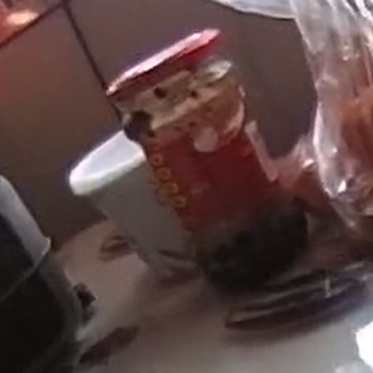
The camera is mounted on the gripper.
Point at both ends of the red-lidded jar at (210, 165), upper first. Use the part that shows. (158, 51) and (266, 279)
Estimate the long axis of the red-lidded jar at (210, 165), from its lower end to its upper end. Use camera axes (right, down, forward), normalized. [-0.46, -0.85, -0.26]
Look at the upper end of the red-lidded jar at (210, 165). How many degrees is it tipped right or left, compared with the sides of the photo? Left by 25°.
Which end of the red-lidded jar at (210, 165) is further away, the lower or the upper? Lower.
